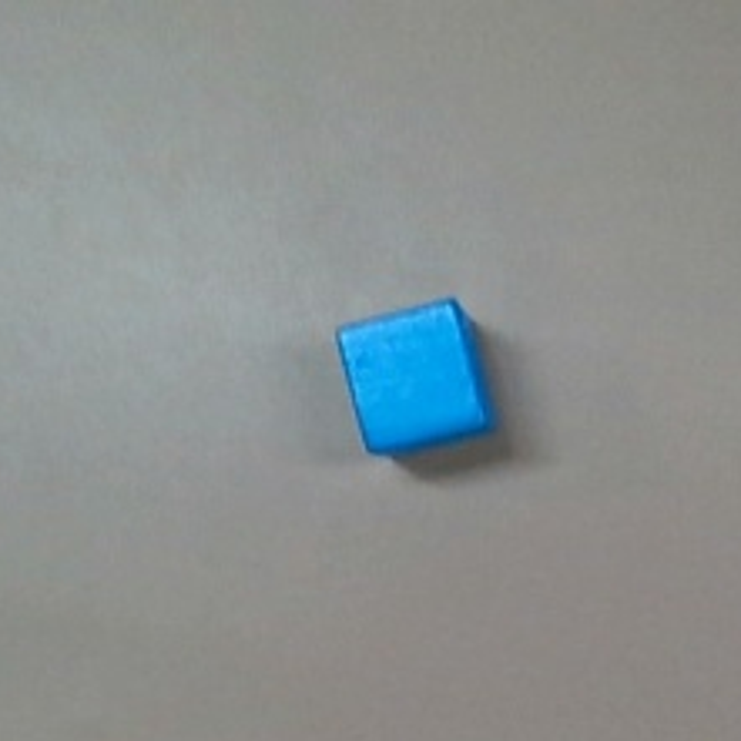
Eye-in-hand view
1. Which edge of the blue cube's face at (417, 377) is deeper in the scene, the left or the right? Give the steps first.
Normal (right, down, forward): (-0.20, 0.04, -0.98)
Result: The left edge
